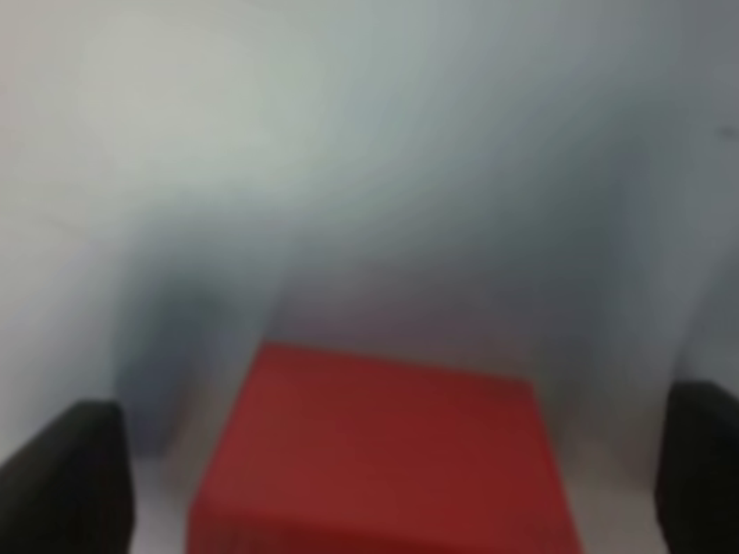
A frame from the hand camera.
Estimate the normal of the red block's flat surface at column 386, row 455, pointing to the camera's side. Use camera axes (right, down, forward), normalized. [0.13, -0.93, -0.34]
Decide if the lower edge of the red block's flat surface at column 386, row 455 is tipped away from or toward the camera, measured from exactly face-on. toward
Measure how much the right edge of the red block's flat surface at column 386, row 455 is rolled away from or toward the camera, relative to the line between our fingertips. away by 6°
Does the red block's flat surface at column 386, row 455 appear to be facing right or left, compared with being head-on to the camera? right
